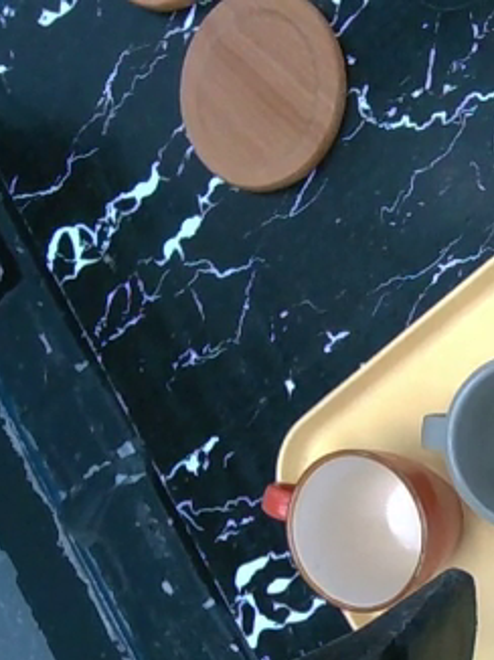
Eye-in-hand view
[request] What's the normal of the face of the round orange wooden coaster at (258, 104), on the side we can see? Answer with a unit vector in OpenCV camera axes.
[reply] x=-0.68, y=-0.07, z=-0.73
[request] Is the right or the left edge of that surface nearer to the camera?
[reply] the right edge
